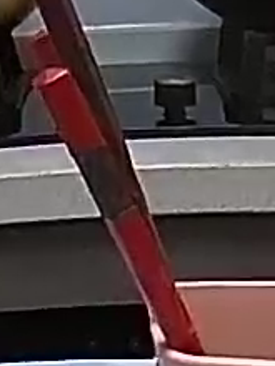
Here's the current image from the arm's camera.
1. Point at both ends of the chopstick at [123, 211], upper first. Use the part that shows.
[52, 66] and [190, 359]
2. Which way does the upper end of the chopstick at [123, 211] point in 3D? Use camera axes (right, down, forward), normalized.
(-0.36, -0.83, -0.42)
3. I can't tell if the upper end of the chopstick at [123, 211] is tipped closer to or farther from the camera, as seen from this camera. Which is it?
Closer
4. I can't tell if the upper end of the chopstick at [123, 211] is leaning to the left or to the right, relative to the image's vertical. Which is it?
Left
